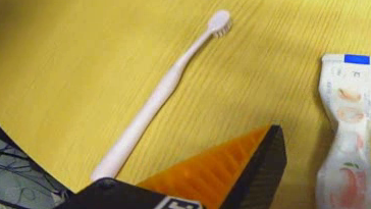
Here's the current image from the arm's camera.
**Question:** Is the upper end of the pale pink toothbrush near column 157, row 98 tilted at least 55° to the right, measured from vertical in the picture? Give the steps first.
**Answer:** Ends: upper column 226, row 10; lower column 101, row 188
Result: nope

